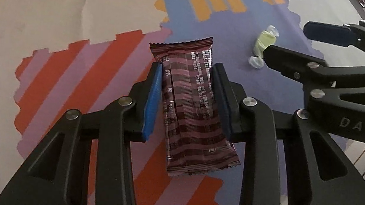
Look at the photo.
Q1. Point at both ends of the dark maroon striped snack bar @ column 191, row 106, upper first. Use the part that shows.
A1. column 182, row 38 and column 200, row 173

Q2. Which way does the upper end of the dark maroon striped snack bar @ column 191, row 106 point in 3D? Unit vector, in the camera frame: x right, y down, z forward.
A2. [-0.11, -0.97, 0.21]

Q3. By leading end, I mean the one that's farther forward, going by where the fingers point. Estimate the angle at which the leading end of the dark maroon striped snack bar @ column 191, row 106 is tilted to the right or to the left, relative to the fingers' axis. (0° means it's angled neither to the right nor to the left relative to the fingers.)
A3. 8° left

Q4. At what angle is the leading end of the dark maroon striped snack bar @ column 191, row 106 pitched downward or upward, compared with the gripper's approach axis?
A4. 37° up

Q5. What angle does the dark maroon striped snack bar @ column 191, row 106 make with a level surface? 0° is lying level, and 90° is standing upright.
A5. 3°

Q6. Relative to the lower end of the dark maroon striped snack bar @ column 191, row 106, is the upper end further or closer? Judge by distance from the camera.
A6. further

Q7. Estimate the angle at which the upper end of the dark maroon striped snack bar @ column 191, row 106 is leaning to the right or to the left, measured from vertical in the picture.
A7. 8° left

